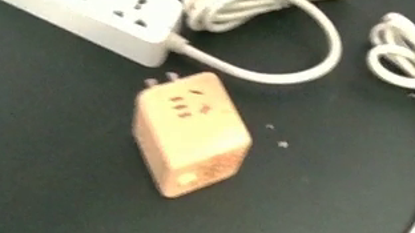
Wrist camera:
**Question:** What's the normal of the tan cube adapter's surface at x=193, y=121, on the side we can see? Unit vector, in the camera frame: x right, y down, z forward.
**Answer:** [0.17, -0.49, -0.86]

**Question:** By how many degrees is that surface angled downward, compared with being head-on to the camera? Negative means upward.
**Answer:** -29

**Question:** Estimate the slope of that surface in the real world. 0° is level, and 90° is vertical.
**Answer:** 2 deg

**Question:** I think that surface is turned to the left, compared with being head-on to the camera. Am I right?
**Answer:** no

